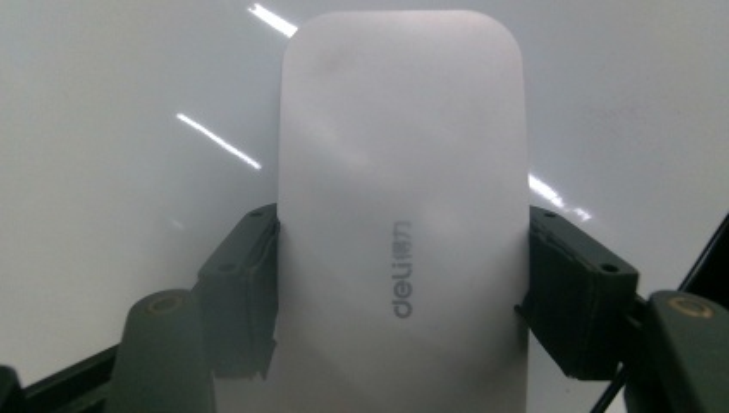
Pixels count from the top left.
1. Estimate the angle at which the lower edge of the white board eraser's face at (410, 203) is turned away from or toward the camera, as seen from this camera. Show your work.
Normal (right, down, forward): x=-0.03, y=-0.10, z=-0.99
Result: 6 deg toward the camera
